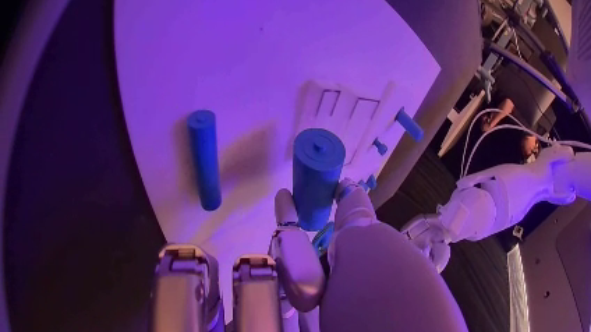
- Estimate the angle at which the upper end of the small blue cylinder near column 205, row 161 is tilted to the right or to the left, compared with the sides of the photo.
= Left by 8 degrees
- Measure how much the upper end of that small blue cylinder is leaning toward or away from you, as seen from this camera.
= Toward by 39 degrees
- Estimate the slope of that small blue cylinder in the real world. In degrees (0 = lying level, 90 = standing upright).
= 2 degrees
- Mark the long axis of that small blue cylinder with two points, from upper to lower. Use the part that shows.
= column 199, row 110 and column 214, row 209
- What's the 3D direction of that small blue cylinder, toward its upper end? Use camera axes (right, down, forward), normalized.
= [0.18, -0.77, -0.62]
